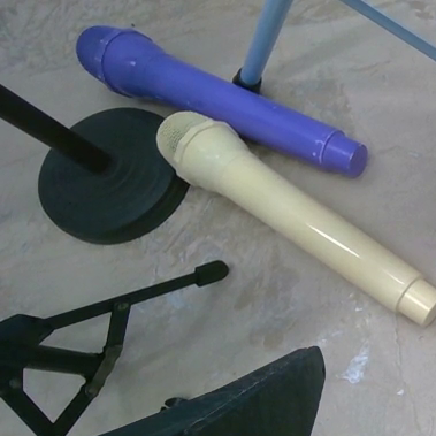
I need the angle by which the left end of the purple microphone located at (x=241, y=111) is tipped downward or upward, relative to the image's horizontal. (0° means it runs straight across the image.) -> 23 degrees up
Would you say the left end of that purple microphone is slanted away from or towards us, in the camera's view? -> Away
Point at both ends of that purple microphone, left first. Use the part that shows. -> (x=77, y=41) and (x=365, y=164)
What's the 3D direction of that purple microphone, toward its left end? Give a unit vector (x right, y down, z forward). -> x=-0.74, y=-0.36, z=0.57
